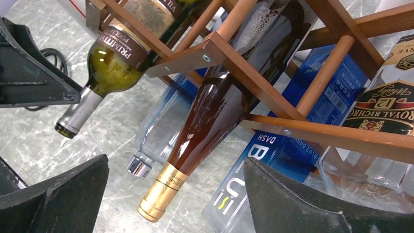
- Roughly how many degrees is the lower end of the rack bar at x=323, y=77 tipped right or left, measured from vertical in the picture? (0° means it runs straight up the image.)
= Left by 33 degrees
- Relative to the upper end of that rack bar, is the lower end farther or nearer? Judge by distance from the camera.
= Nearer
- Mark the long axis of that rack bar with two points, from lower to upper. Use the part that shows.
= x=299, y=113 and x=350, y=36
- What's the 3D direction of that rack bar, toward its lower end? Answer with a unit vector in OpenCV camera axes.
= x=-0.56, y=0.80, z=-0.20
